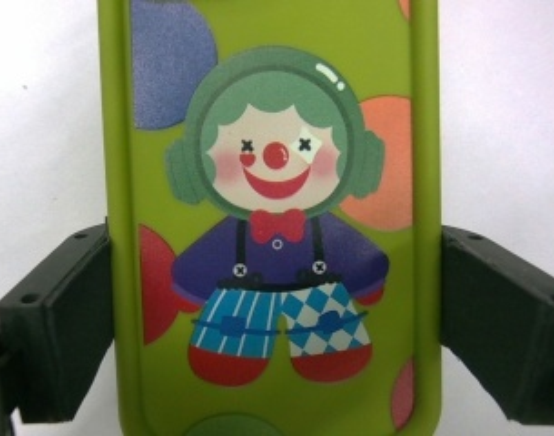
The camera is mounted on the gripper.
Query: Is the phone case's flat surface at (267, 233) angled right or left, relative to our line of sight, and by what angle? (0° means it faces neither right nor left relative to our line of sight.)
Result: right by 5°
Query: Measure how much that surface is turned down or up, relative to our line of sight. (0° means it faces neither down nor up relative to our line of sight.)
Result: down by 5°
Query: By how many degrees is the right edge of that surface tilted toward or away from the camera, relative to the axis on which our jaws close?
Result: away from the camera by 1°
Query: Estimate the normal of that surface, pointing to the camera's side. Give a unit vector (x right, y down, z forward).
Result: x=0.11, y=0.05, z=-0.99
